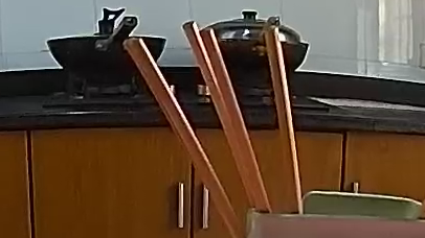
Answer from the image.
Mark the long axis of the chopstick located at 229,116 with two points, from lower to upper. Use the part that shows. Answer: 262,213 and 193,20
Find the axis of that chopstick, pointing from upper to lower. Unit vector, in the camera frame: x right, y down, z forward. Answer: x=0.30, y=0.84, z=0.44
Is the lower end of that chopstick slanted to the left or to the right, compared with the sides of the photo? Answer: To the right
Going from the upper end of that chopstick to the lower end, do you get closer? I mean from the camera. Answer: No
